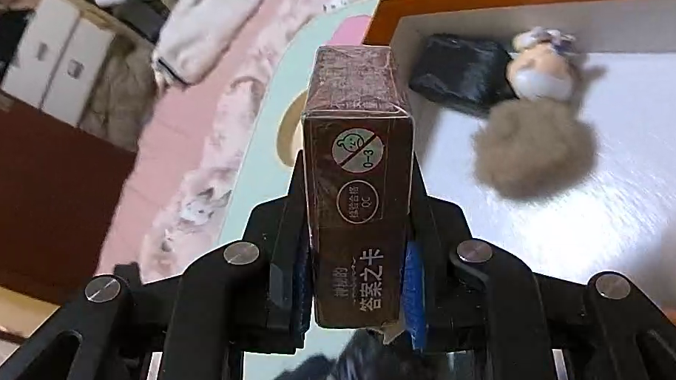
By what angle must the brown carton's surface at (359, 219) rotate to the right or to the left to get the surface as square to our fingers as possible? Turn it left by 2°.
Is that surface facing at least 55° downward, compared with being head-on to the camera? No.
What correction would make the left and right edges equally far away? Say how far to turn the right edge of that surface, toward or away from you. Turn it toward me by 3°.
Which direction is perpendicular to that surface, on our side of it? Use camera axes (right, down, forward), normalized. x=0.01, y=0.53, z=-0.85
